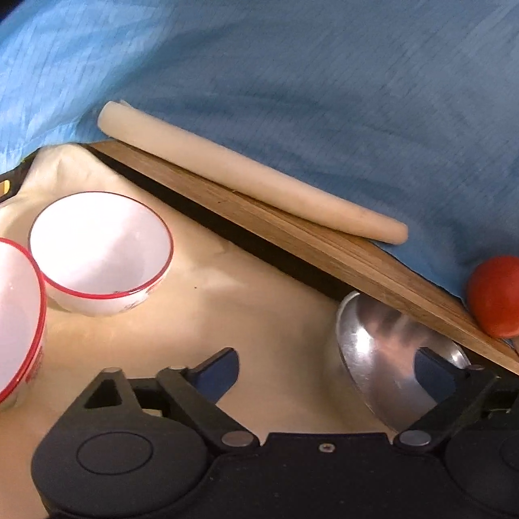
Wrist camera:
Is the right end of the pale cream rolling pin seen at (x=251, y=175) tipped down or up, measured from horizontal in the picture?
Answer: down
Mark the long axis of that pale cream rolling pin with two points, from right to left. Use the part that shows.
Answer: (x=402, y=246) and (x=97, y=120)
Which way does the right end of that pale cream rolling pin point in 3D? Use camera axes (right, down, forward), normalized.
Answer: [0.92, 0.34, 0.20]
